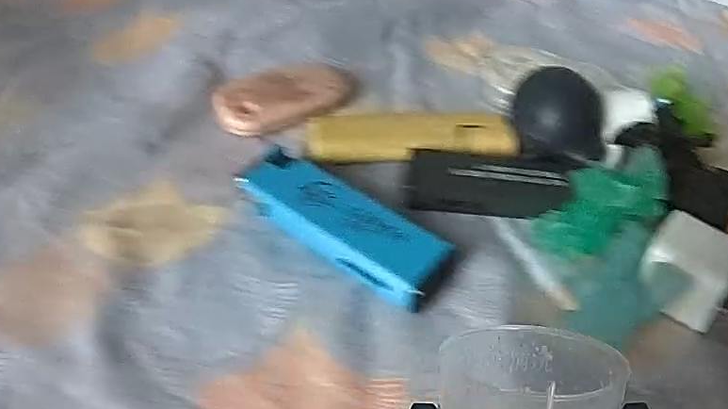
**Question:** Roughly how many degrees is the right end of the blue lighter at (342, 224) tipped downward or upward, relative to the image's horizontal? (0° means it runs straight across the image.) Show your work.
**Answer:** Ends: right (438, 285); left (247, 161)
Result: Down by 33 deg.

